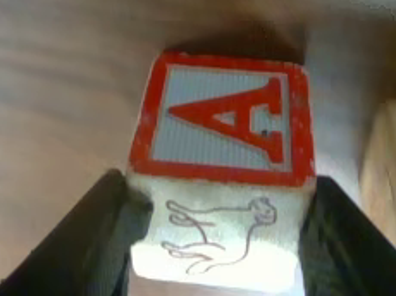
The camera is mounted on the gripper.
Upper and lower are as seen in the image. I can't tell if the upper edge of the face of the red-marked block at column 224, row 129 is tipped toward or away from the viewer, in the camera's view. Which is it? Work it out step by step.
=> Normal (right, down, forward): (0.02, -0.59, -0.80)
Result: Away
